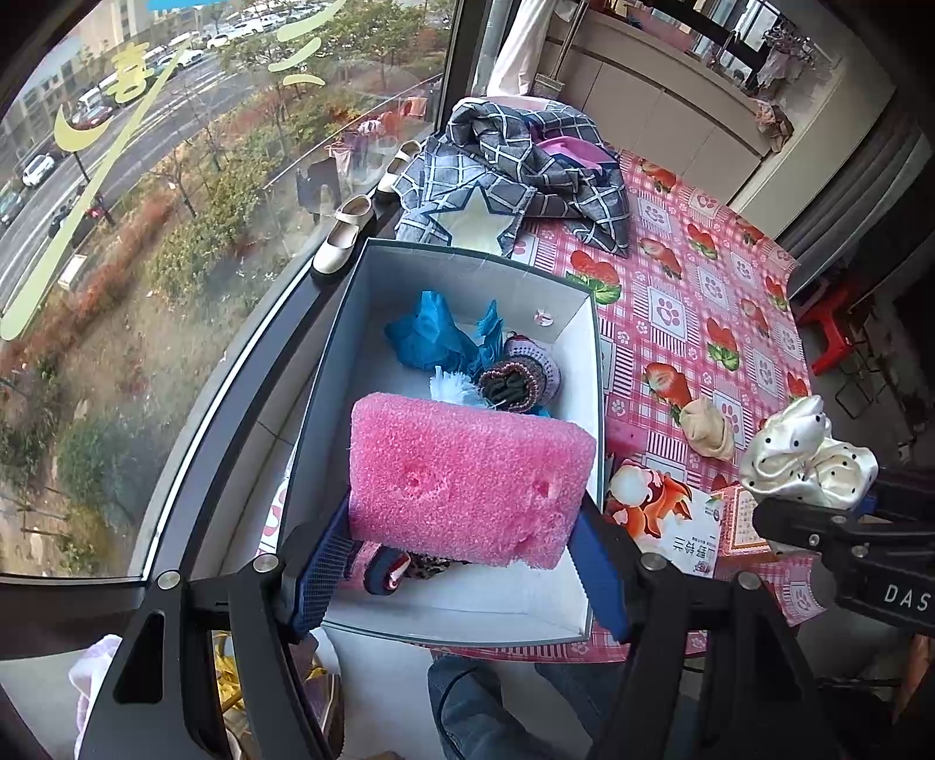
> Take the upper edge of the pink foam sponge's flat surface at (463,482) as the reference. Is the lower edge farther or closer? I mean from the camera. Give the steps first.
Normal (right, down, forward): [-0.02, 0.11, -0.99]
Result: Farther.
